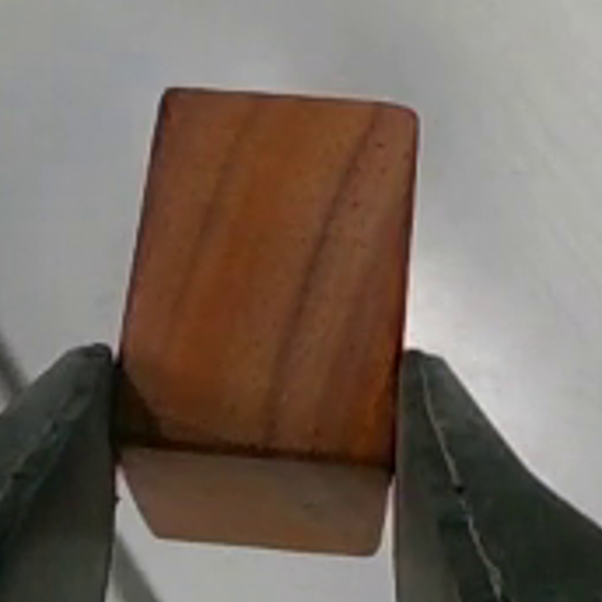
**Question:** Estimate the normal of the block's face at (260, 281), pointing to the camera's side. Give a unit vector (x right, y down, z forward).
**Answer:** x=-0.05, y=-0.34, z=-0.94

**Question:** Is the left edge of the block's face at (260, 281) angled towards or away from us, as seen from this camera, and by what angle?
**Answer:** away by 5°

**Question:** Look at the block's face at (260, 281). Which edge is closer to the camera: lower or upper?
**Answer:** lower

